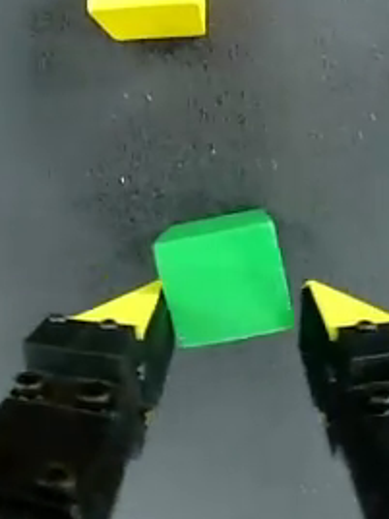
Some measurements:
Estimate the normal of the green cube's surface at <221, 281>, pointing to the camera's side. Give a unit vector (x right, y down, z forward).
x=-0.07, y=0.25, z=-0.97

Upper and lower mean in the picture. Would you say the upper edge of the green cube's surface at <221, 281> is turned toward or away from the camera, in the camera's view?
toward

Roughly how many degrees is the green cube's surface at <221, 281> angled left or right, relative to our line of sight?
1° left

